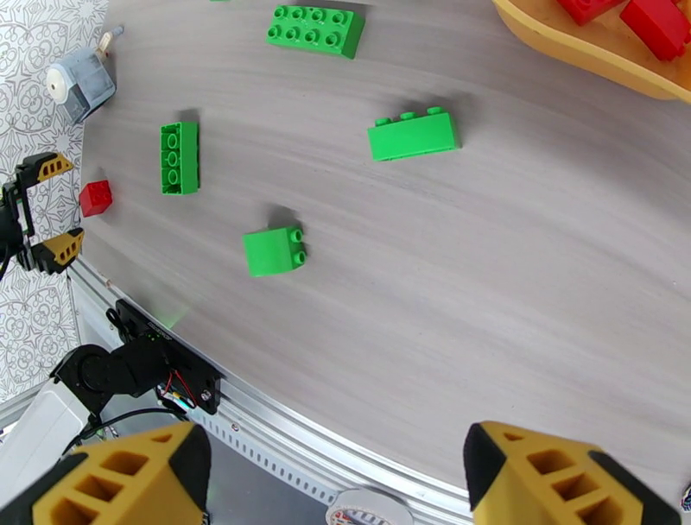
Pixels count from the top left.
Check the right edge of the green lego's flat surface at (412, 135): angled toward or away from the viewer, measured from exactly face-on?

toward

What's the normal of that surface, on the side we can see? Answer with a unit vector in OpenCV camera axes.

[-0.42, 0.26, -0.87]

